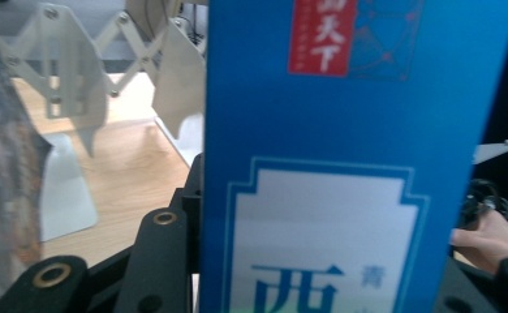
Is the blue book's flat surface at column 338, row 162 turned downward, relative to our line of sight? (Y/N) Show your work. Normal (right, down, forward): [-0.05, 0.26, -0.96]
Result: Y
